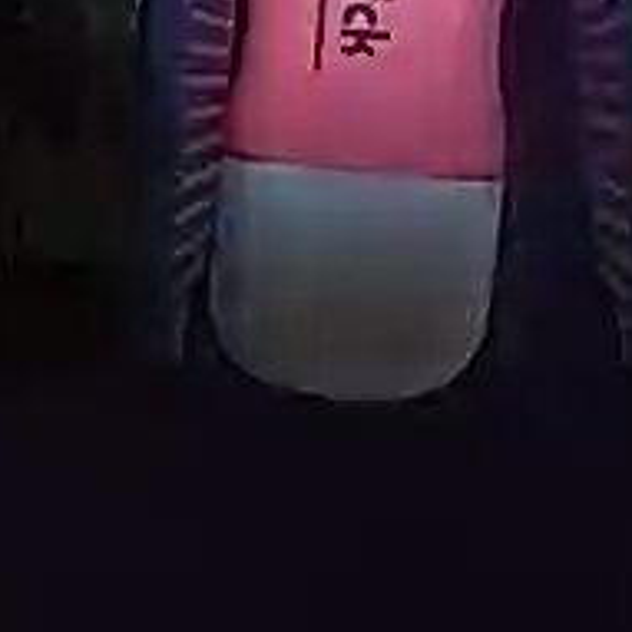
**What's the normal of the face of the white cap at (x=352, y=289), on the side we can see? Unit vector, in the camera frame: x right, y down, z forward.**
x=-0.03, y=0.22, z=-0.98

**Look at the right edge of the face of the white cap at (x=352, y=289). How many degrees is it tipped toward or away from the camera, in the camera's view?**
toward by 1 degree

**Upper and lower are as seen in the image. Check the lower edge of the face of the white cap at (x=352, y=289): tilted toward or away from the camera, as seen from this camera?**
away

